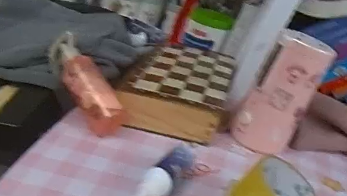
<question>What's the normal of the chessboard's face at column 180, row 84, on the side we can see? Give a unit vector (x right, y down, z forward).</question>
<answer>[0.25, -0.90, -0.36]</answer>
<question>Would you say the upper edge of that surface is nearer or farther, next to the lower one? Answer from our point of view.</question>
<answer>Farther</answer>
